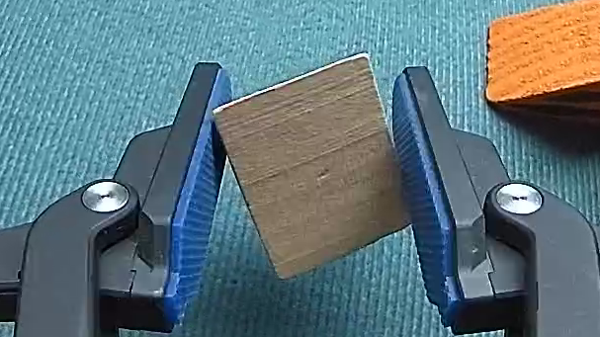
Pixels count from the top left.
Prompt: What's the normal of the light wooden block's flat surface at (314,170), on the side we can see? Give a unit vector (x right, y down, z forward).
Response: [0.17, 0.30, -0.94]

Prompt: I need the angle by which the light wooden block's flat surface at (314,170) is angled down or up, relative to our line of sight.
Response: 18 degrees down

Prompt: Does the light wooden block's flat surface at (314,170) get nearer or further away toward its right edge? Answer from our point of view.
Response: Further away

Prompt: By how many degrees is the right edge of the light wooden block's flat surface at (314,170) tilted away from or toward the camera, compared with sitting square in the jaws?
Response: 10 degrees away

